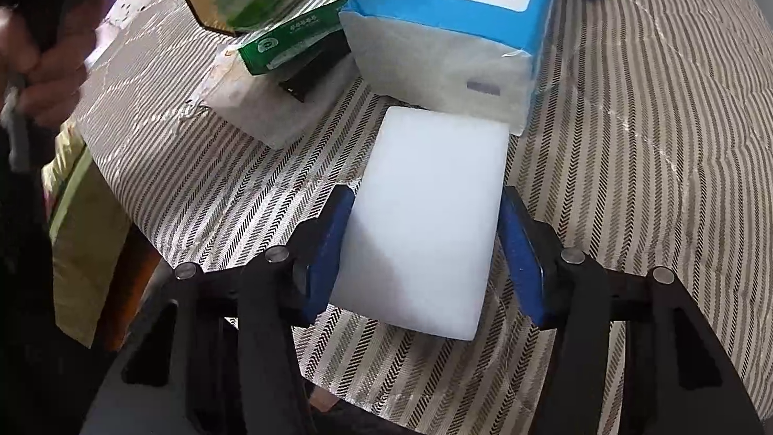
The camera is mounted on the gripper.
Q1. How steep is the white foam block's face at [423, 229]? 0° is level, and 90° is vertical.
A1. 5 deg

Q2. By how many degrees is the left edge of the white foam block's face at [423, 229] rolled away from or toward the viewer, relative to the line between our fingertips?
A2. 10 deg away from the viewer

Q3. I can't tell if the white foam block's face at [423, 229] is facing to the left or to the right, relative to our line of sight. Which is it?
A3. To the left

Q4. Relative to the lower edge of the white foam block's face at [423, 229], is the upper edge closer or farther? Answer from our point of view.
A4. Farther

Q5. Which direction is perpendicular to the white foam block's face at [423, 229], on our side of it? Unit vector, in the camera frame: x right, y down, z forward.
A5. x=-0.27, y=-0.27, z=-0.92

